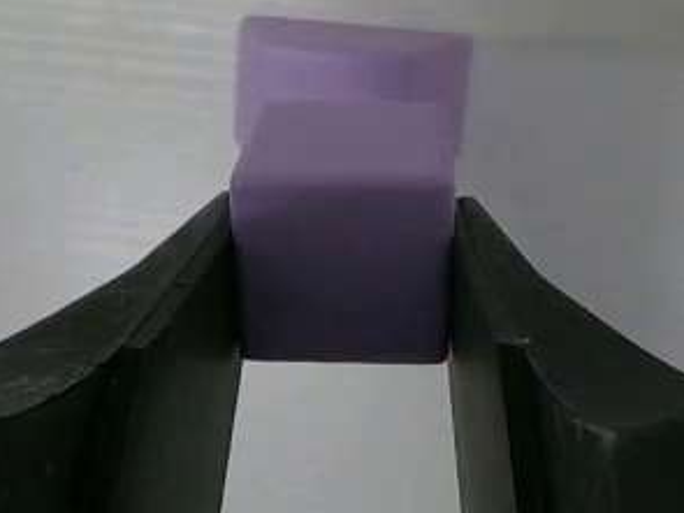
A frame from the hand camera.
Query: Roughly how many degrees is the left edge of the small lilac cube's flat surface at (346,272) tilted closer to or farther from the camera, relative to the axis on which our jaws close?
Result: 0 deg
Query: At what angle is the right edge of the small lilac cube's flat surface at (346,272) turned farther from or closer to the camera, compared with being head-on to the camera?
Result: Closer by 3 deg
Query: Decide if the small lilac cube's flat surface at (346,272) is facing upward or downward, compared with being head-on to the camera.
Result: Down
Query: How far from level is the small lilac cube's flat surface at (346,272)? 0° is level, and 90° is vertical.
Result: 5 deg
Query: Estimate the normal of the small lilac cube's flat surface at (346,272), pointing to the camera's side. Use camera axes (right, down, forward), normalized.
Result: x=-0.05, y=0.47, z=-0.88
